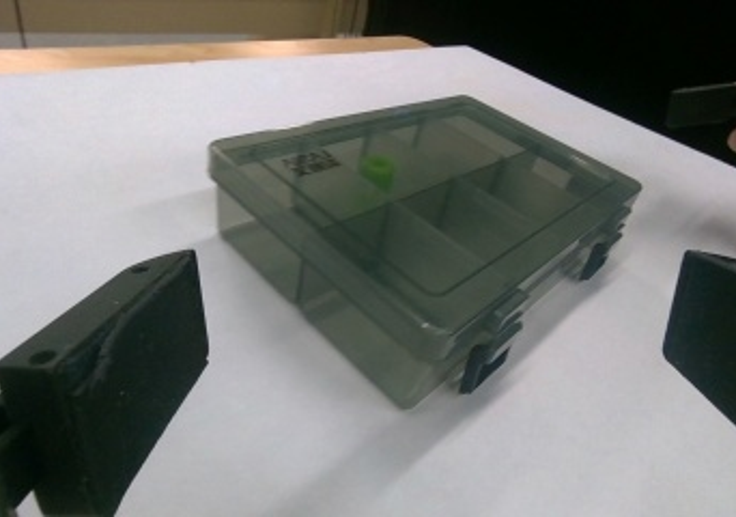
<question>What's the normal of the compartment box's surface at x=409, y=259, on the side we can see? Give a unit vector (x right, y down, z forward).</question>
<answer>[0.20, -0.79, -0.58]</answer>
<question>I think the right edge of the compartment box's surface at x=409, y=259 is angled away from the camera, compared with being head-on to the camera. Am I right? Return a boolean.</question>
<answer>true</answer>
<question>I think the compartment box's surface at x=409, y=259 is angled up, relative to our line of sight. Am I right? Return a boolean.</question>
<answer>true</answer>
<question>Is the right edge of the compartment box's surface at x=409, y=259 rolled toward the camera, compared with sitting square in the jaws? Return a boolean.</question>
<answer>false</answer>
